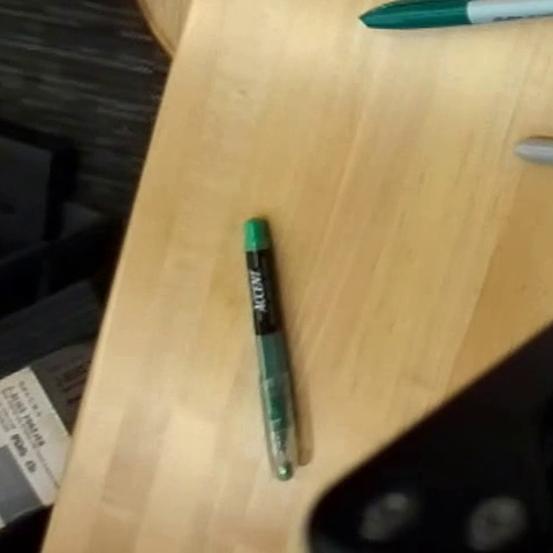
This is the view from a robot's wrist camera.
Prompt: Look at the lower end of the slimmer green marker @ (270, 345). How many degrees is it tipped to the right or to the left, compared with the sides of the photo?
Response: To the right by 7 degrees.

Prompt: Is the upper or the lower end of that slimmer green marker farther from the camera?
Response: The lower end.

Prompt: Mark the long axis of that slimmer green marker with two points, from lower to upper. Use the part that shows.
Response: (287, 479) and (255, 218)

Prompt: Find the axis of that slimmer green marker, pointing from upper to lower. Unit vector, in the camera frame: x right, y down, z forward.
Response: x=0.14, y=0.97, z=0.19

